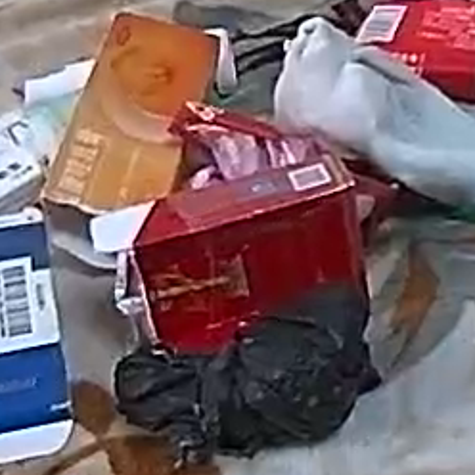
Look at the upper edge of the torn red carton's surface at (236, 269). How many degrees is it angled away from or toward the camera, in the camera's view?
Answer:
toward by 31 degrees
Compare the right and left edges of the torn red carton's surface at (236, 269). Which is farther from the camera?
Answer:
right
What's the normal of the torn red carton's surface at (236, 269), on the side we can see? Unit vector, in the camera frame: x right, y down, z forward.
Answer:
[0.16, 0.48, -0.86]
